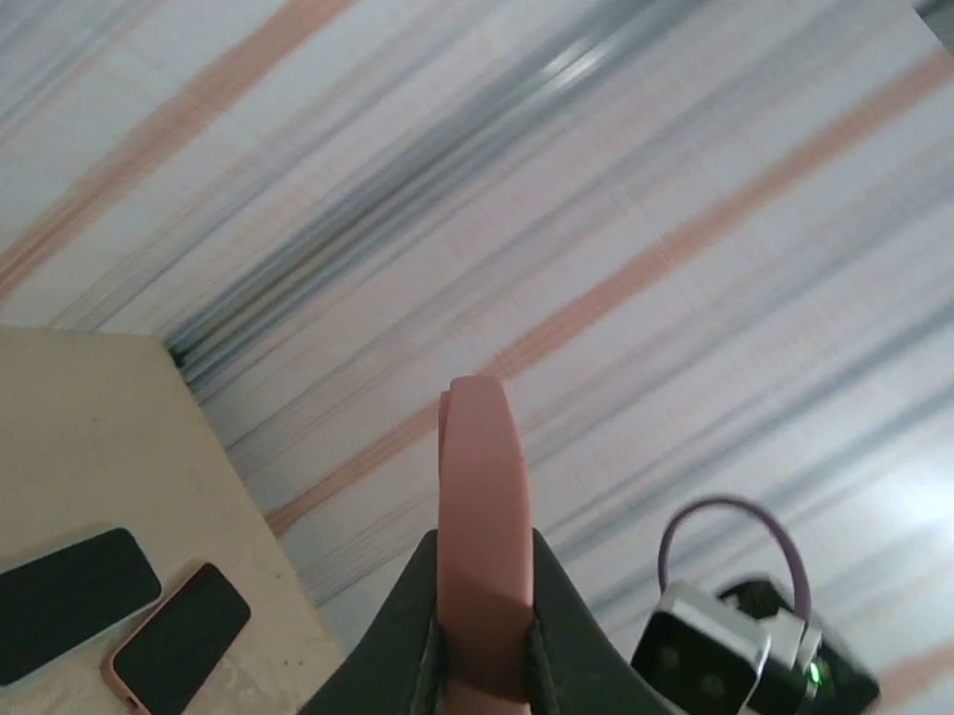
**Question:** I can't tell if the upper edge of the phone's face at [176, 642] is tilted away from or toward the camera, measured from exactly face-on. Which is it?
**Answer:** Away from the camera

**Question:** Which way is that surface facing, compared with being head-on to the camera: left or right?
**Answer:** Right

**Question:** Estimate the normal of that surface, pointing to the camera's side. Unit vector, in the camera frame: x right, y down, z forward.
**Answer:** x=0.81, y=-0.57, z=-0.17

